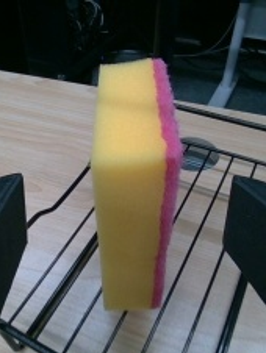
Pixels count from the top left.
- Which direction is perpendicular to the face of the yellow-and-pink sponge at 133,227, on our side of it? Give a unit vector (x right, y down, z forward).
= x=0.00, y=0.68, z=-0.73
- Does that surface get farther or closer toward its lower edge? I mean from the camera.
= Farther
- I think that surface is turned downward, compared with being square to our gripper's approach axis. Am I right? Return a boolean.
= True
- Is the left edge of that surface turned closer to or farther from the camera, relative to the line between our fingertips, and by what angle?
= Farther from the camera by 4 degrees
